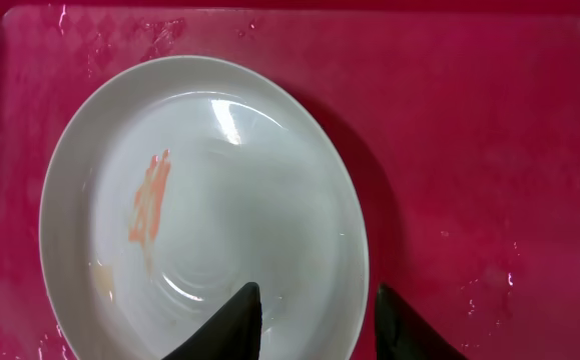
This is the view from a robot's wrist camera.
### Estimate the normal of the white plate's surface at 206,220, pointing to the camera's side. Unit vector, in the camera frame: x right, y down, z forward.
[-0.39, 0.04, -0.92]

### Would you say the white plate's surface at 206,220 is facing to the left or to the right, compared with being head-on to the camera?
Left.

